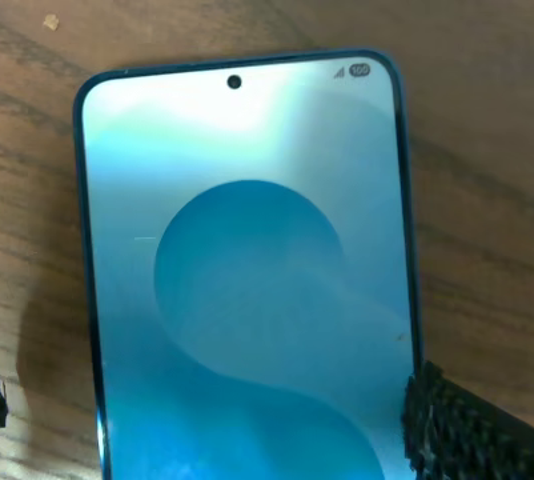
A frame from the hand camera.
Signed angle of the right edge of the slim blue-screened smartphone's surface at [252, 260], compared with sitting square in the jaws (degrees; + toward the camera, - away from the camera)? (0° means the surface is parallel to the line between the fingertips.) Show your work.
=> Normal (right, down, forward): x=0.10, y=-0.02, z=-0.99
Line between the fingertips: x=0.99, y=0.01, z=0.15
Result: 3
